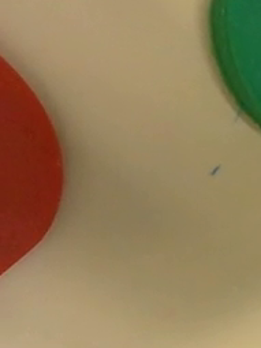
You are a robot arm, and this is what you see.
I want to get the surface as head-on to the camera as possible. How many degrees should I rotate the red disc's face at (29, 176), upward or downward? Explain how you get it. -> Normal (right, down, forward): x=0.24, y=0.26, z=-0.94
Result: turn it 15° upward
